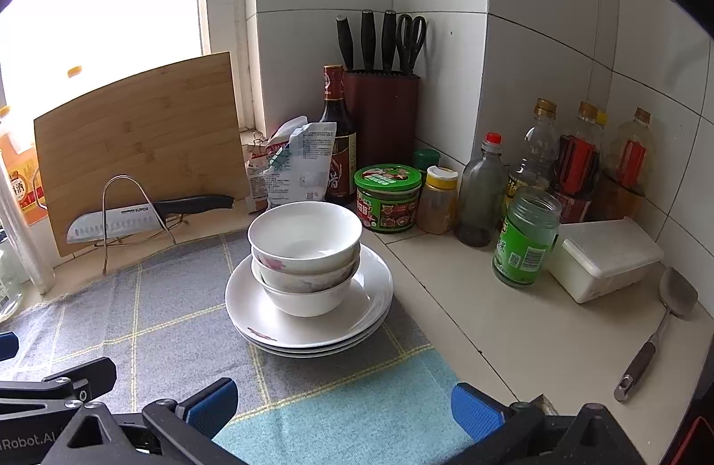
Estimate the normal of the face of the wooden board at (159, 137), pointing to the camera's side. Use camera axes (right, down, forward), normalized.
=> [0.41, 0.20, -0.89]
